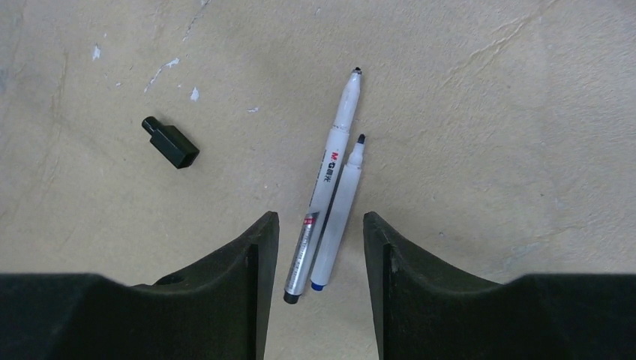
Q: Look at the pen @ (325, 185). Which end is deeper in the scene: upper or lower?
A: Lower
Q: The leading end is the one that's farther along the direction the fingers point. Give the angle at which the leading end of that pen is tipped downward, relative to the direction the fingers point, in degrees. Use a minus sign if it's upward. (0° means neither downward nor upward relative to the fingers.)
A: -53
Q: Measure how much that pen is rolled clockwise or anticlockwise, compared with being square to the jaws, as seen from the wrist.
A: 18 degrees clockwise
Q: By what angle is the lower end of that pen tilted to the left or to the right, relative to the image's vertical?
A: 15 degrees left
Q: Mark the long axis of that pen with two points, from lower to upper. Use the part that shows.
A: (293, 304) and (357, 67)
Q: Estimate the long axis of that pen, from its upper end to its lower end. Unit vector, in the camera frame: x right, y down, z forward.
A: x=-0.25, y=0.94, z=0.23
